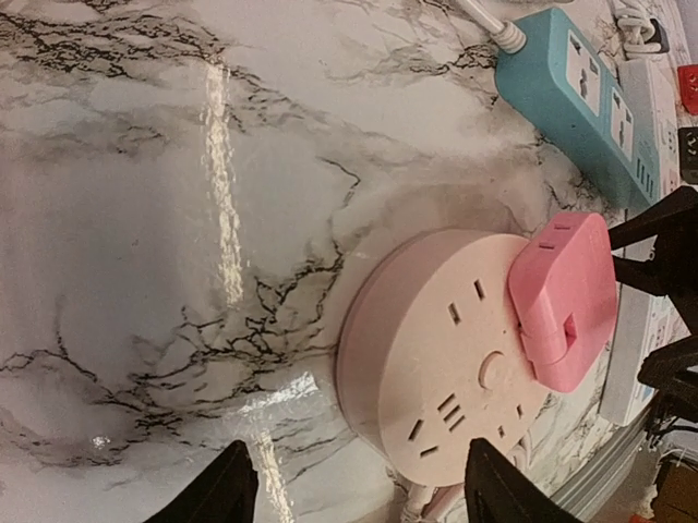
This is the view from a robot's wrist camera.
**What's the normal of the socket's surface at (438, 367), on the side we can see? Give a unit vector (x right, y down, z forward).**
[0.44, 0.11, -0.89]

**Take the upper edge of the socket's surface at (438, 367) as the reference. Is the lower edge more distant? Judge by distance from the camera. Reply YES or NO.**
YES

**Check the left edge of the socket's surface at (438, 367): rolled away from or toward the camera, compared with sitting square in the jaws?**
Toward

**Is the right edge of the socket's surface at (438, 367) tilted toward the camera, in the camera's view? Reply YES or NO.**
NO

